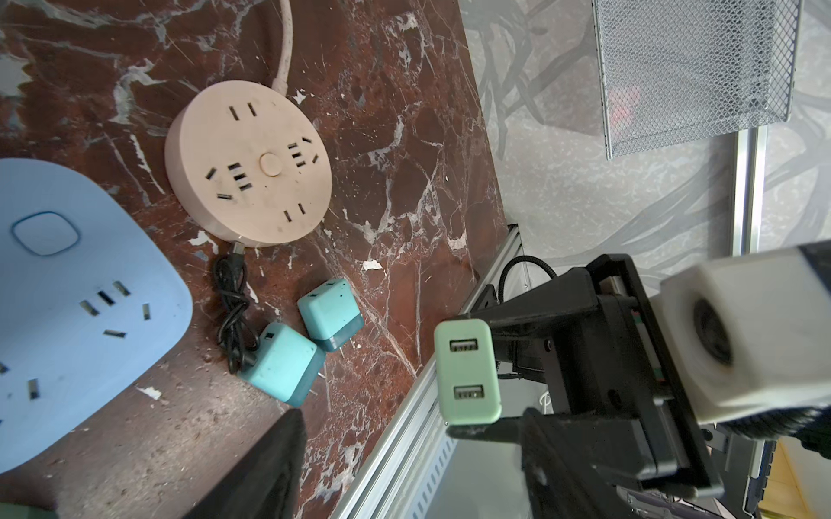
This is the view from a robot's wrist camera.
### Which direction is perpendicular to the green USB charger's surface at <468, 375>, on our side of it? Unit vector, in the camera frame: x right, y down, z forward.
x=-0.09, y=-0.42, z=-0.90

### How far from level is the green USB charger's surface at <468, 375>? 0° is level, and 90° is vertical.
60°

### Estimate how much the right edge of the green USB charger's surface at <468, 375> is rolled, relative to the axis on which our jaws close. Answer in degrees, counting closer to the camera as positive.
6

